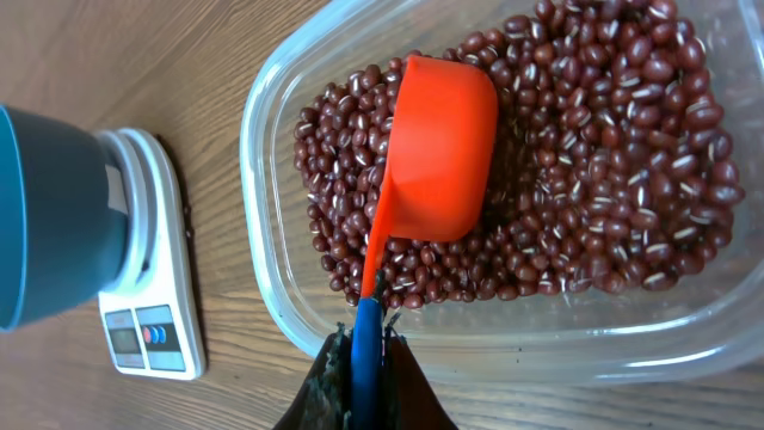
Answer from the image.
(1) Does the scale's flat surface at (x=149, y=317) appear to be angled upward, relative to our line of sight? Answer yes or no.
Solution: no
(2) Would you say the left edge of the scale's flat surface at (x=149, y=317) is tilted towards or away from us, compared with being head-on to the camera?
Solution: away from us
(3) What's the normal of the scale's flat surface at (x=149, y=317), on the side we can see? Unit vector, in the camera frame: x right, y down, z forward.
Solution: [-0.56, 0.13, -0.82]
